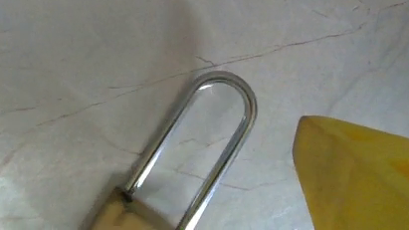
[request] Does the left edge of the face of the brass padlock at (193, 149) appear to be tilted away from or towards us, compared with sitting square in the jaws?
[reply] Towards us
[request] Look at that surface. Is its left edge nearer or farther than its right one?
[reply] Nearer
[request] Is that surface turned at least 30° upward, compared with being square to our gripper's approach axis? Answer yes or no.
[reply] No
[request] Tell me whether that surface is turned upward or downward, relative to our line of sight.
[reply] Downward
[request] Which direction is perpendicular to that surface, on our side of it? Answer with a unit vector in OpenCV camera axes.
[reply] x=0.38, y=0.38, z=-0.84
